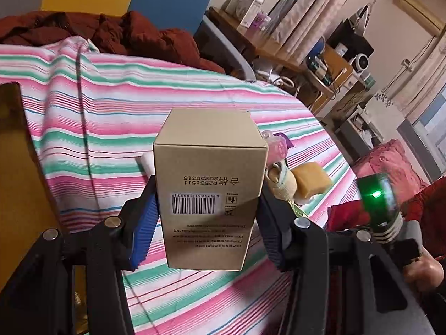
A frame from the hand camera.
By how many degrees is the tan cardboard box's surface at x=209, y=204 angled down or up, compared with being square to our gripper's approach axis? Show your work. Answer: Normal (right, down, forward): x=0.06, y=0.49, z=-0.87
Fingers: x=-0.08, y=-0.46, z=0.89
Result: down by 2 degrees
